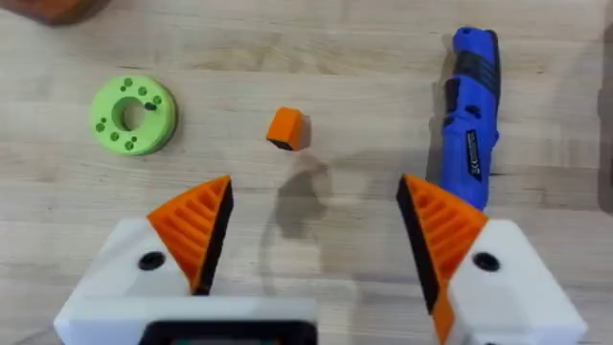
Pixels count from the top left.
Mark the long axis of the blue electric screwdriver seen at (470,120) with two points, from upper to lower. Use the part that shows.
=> (480,25) and (462,207)
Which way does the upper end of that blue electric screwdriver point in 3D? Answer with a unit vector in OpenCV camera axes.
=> x=0.14, y=-0.99, z=0.09
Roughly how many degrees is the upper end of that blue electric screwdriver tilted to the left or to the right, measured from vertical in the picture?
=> 6° right
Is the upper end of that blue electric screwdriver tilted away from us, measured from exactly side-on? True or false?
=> true
